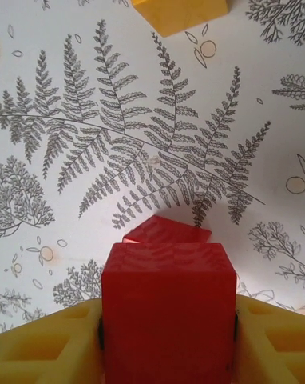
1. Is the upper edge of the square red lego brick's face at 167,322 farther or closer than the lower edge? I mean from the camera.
Closer.
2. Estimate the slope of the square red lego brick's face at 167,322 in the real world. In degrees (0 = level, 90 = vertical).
17°.
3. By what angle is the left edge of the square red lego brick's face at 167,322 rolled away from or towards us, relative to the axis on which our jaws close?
0°.
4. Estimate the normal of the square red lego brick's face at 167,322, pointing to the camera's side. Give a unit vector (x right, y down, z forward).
x=-0.04, y=0.12, z=-0.99
